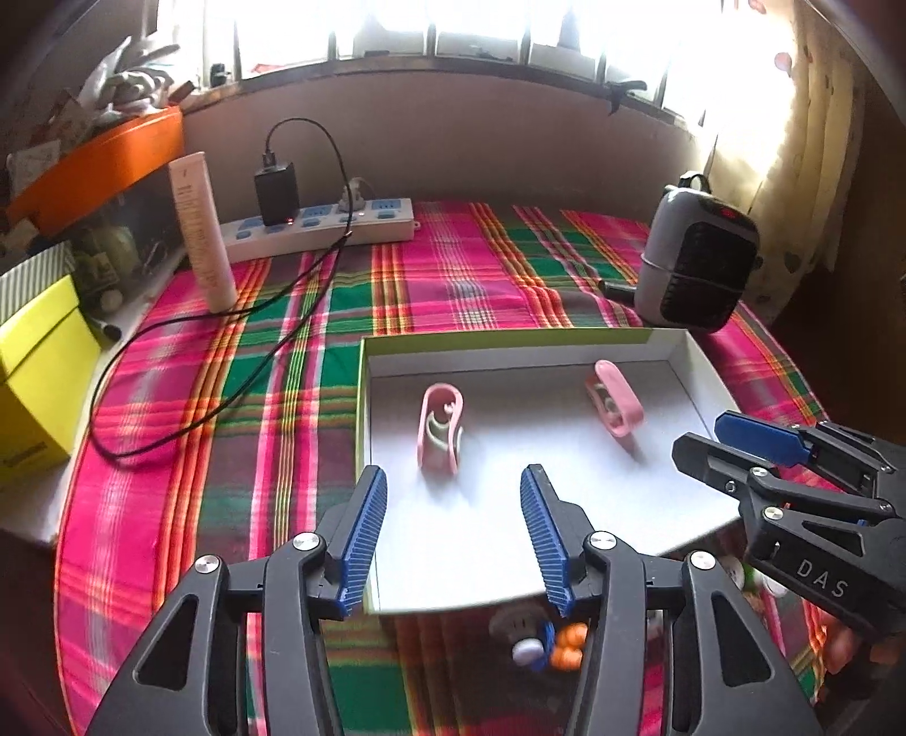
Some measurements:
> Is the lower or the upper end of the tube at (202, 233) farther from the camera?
the lower end
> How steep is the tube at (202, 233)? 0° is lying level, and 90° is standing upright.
85 degrees
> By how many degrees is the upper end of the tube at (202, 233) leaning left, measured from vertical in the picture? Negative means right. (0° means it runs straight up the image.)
12
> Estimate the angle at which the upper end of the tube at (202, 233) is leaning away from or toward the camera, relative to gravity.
3 degrees away from the camera
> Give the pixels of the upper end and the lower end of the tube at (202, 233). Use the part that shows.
(189, 154) and (223, 312)
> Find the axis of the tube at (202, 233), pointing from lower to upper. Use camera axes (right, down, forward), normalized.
(0.09, -0.74, -0.66)
